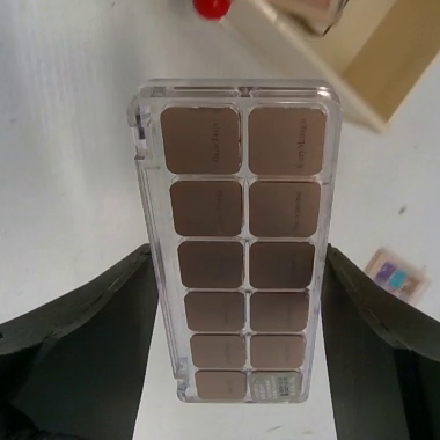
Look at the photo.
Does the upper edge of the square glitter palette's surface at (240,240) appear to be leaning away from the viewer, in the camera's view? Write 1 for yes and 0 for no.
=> 0
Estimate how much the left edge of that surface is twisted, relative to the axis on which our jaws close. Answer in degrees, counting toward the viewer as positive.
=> 2
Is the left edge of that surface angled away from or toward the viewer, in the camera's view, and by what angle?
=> 1° away from the viewer
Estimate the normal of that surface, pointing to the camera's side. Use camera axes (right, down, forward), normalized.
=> [-0.05, 0.55, -0.83]
